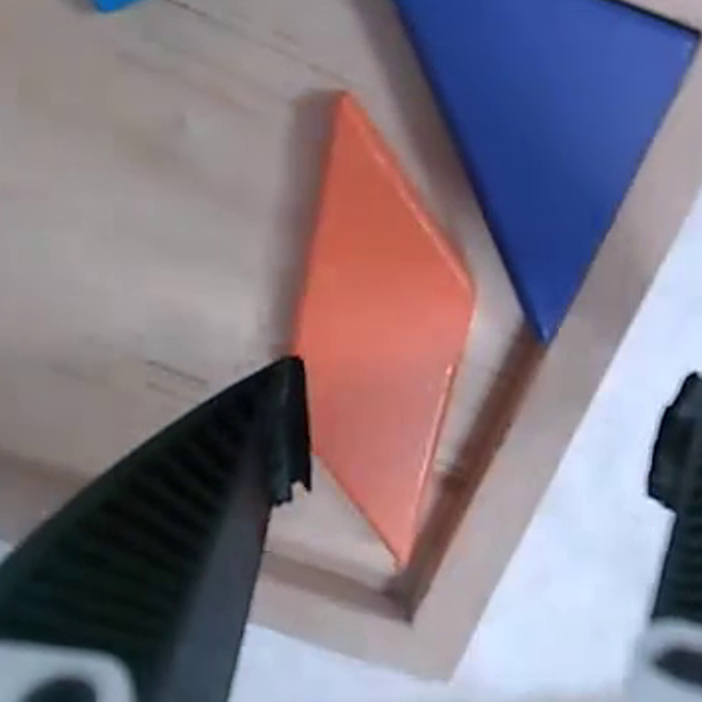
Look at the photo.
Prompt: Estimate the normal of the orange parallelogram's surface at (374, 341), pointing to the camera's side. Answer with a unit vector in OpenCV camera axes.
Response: x=-0.05, y=0.38, z=-0.92

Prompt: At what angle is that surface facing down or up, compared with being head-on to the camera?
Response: down by 22°

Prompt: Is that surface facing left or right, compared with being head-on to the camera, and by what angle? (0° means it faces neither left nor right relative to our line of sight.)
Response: left by 2°

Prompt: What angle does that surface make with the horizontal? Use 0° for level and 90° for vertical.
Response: 2°

